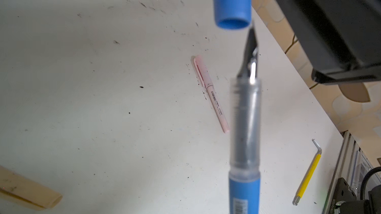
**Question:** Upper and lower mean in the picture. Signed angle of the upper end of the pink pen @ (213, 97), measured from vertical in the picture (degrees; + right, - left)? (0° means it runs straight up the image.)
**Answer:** -23

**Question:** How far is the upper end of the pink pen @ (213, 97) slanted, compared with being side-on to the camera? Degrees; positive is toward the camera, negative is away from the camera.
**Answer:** -28

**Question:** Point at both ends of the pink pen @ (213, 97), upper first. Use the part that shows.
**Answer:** (196, 56) and (227, 132)

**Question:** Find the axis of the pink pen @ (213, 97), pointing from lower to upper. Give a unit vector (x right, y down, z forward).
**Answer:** (-0.32, -0.84, 0.45)

